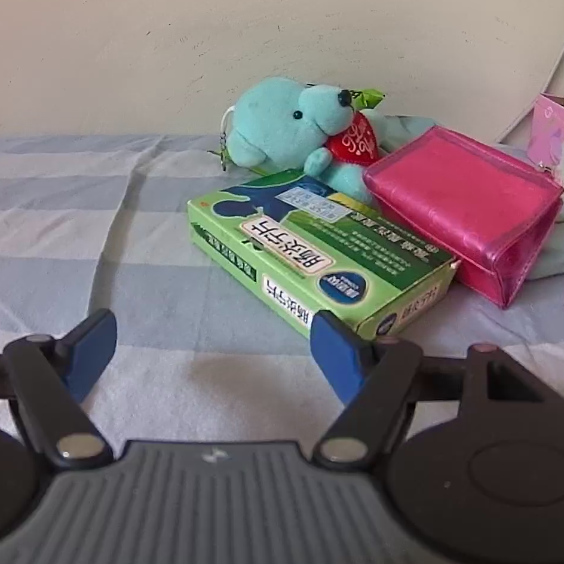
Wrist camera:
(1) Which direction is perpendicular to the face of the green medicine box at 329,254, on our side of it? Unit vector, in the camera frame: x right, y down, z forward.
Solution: x=0.06, y=-0.78, z=-0.62
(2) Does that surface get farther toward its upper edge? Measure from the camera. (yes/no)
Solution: Yes
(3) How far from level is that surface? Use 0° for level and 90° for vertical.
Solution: 1 deg
